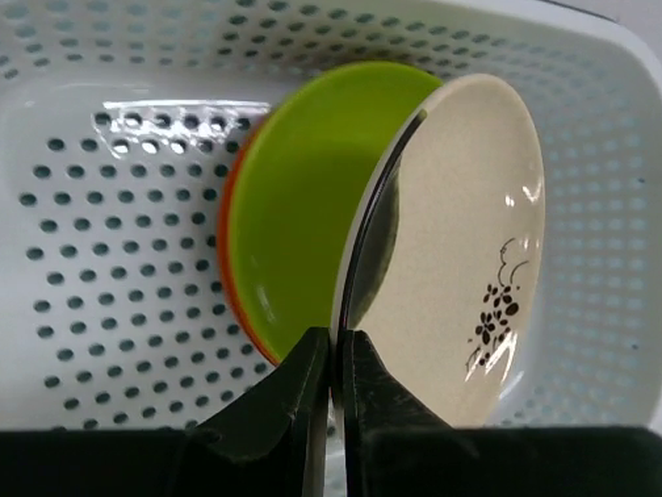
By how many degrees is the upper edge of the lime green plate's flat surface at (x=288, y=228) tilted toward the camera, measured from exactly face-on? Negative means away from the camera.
2
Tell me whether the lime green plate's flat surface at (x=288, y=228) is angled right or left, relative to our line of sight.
right
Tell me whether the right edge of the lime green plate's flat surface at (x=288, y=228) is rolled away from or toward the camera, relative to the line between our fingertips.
away
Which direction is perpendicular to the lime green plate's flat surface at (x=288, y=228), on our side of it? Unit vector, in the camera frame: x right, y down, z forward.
[0.52, 0.07, -0.85]
